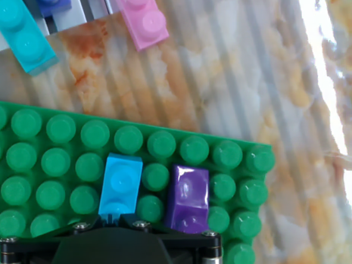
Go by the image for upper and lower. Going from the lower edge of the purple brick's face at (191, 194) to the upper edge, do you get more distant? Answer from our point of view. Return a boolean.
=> true
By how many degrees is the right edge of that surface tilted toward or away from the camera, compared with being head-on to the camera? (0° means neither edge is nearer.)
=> 16 degrees away from the camera
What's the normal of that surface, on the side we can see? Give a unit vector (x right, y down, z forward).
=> (0.22, -0.39, -0.89)
